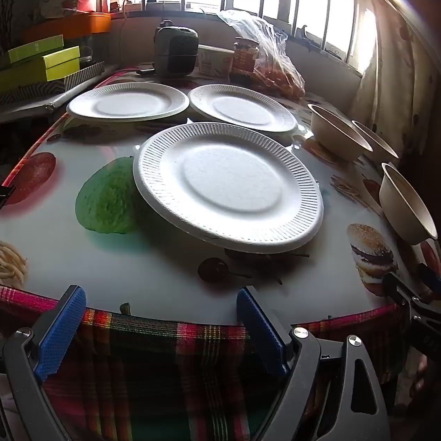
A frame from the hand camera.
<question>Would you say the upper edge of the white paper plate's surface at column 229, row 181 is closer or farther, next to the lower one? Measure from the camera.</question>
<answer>Farther</answer>
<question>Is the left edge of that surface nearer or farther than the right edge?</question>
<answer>Nearer</answer>
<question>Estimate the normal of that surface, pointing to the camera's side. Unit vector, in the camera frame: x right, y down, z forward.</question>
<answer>[0.23, -0.63, -0.75]</answer>
